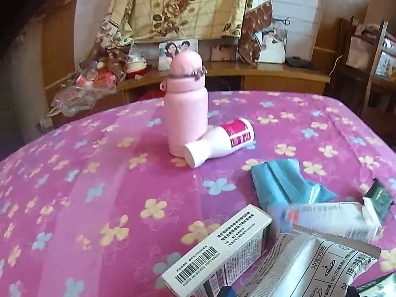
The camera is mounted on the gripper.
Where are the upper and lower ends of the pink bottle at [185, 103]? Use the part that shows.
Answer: [189, 51] and [185, 156]
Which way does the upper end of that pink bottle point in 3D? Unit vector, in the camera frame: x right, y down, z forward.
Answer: (-0.03, -0.92, -0.39)
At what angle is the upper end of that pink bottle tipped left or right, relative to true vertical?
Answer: 4 deg right
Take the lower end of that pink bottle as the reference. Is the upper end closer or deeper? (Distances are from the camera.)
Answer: Closer
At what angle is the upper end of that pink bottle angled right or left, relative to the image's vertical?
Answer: 2 deg right
